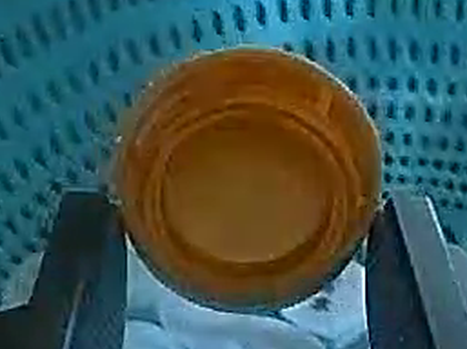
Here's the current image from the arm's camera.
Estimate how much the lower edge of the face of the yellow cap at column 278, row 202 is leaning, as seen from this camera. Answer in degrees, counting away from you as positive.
-13
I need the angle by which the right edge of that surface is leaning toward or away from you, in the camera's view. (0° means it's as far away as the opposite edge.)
away from me by 4°
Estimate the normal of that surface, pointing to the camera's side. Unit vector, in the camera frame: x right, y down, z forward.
[0.03, -0.25, -0.97]
